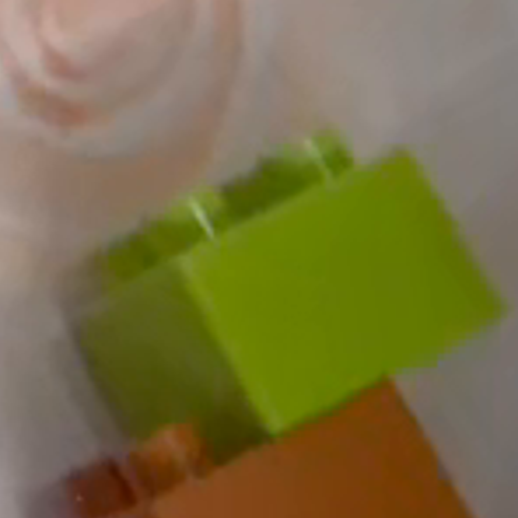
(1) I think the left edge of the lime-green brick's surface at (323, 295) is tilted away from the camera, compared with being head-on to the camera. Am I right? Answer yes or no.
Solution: No
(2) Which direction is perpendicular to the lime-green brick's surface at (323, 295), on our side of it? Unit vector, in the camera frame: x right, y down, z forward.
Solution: [0.44, -0.21, -0.87]
